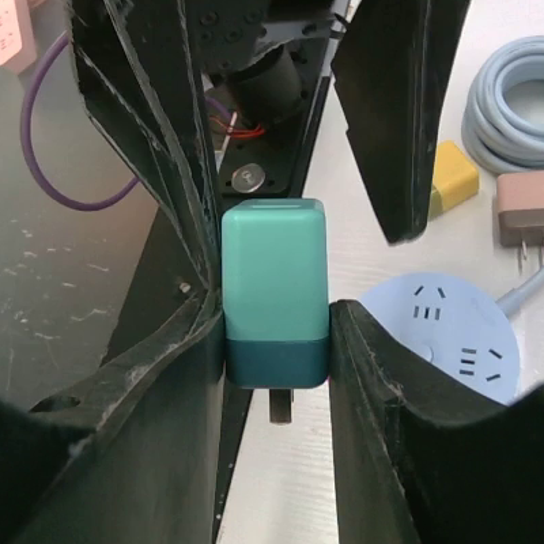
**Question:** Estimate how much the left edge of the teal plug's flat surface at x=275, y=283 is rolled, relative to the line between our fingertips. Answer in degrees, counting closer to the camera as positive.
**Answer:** -4

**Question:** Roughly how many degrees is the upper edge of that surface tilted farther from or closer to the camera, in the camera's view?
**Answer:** Closer to the camera by 8°.

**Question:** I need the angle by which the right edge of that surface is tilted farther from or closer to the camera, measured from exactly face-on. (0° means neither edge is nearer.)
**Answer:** Closer to the camera by 5°.

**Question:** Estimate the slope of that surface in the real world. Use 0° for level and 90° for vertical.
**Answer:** 37°.

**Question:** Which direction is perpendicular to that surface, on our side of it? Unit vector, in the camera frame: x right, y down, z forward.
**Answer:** (-0.09, 0.11, -0.99)

